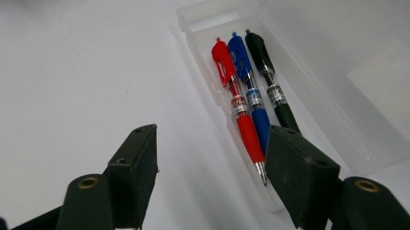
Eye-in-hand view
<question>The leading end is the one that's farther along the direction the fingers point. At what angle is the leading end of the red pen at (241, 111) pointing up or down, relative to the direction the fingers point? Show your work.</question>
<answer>Ends: upper (216, 39); lower (266, 183)
Axis, lower to upper (right, down, forward): x=-0.20, y=-0.83, z=0.52
Fingers: x=-0.07, y=-0.27, z=0.96
Result: 42° up</answer>
